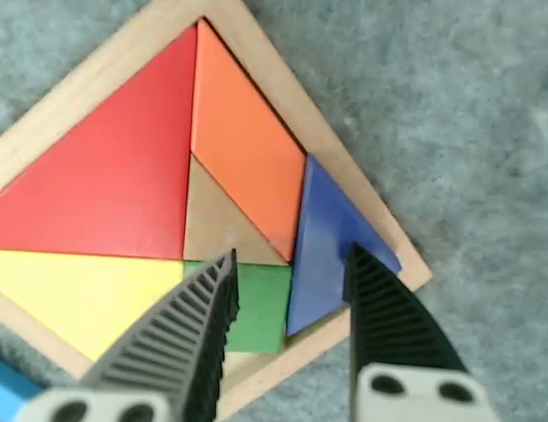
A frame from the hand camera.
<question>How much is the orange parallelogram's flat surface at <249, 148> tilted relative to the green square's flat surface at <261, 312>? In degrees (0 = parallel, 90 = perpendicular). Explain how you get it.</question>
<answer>Normal (right, down, forward): x=0.07, y=0.38, z=-0.92
Other normal: x=0.01, y=0.37, z=-0.93
Result: 3 degrees</answer>
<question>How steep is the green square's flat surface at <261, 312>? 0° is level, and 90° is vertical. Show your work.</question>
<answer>Normal (right, down, forward): x=0.01, y=0.37, z=-0.93
Up: x=0.02, y=0.36, z=-0.93
Result: 1 degree</answer>
